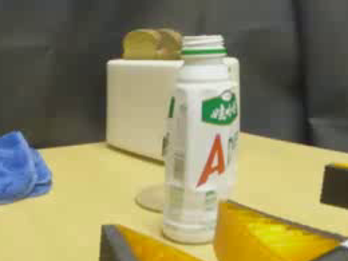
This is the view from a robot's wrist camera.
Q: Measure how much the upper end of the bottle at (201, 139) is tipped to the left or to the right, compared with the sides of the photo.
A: 5 degrees to the right
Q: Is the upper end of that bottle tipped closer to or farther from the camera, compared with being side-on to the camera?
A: closer to the camera
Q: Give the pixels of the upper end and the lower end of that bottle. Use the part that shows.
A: (206, 35) and (186, 243)
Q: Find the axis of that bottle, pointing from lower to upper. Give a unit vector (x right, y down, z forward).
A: (0.06, -0.99, -0.14)
